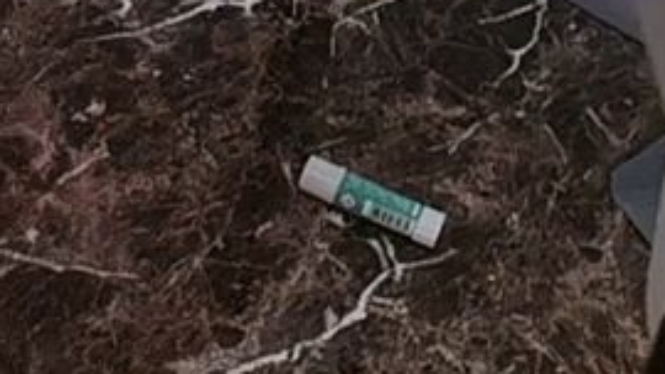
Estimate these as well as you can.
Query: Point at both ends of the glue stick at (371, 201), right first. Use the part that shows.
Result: (440, 230) and (302, 169)
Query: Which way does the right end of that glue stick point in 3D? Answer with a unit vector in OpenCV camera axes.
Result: x=0.91, y=0.39, z=-0.14
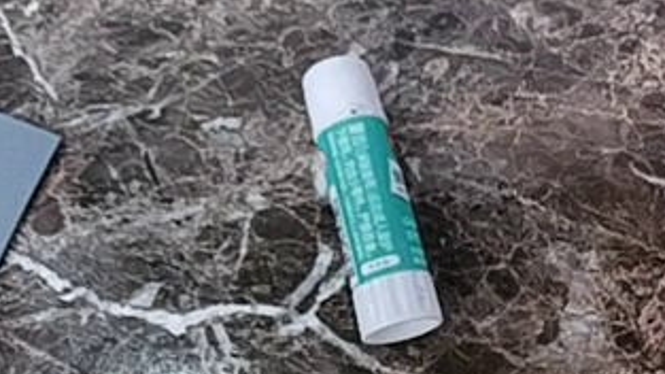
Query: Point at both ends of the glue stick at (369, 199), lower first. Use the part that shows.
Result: (406, 340) and (330, 58)
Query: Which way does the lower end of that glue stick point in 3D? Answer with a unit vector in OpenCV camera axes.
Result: x=0.22, y=0.88, z=-0.41
